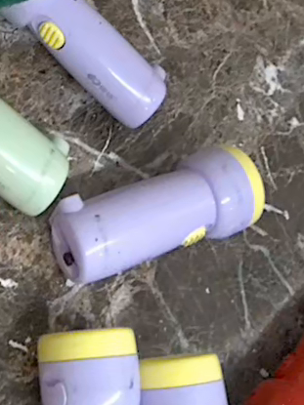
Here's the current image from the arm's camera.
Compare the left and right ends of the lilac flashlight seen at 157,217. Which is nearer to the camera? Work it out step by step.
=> Ends: right 261,177; left 55,256
Axis, left to right (right, down, forward): (0.79, -0.28, 0.54)
Result: The left end.
